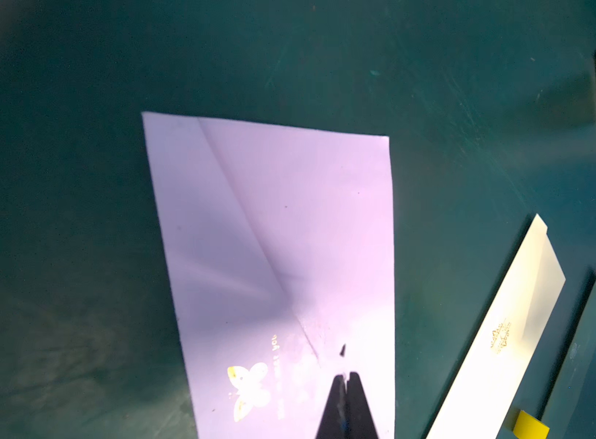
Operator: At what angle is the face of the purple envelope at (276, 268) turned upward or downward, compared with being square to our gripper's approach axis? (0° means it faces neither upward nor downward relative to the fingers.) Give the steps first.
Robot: Normal (right, down, forward): (0.31, 0.08, -0.95)
Fingers: (0.18, -0.40, 0.90)
Result: 18° up
